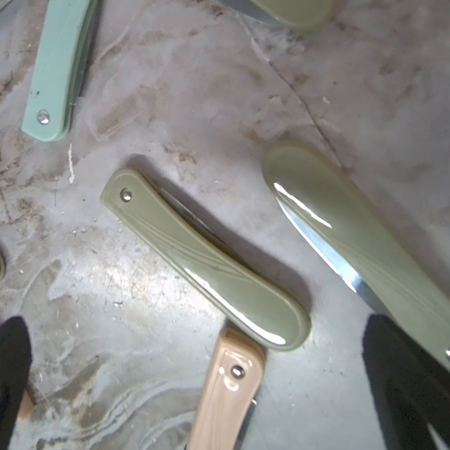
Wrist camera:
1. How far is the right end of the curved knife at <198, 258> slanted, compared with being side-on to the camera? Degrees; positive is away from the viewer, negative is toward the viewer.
-3
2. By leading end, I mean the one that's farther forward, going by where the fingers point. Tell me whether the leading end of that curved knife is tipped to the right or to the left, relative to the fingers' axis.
Left
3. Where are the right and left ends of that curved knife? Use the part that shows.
<301, 346> and <108, 180>
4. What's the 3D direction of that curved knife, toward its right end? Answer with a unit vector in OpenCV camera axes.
[0.80, 0.60, -0.04]
